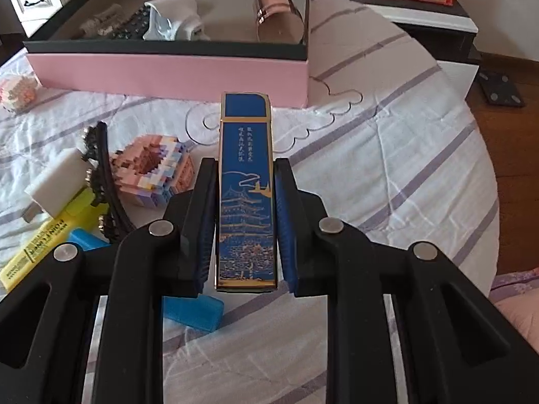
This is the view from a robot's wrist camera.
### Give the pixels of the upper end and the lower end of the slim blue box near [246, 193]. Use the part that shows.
[246, 93] and [246, 292]

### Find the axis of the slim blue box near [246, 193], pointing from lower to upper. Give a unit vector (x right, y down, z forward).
x=-0.04, y=-0.92, z=0.39

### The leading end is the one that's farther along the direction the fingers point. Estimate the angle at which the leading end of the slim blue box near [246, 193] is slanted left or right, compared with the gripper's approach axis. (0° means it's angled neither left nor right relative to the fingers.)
1° right

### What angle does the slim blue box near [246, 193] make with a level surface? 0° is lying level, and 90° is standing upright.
5°

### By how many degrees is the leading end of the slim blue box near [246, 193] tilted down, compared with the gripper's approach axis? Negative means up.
-31

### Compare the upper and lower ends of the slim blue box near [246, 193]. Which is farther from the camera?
upper

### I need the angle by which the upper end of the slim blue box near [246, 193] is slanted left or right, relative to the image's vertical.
0°

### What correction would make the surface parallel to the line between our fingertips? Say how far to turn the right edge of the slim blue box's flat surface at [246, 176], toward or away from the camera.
turn it 1° toward the camera

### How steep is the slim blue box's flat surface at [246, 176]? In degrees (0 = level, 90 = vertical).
7°

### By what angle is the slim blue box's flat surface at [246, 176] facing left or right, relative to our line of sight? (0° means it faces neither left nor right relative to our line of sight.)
2° right

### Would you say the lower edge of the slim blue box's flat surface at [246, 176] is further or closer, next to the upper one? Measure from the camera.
closer

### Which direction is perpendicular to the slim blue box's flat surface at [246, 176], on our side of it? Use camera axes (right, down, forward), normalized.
x=0.08, y=-0.40, z=-0.91

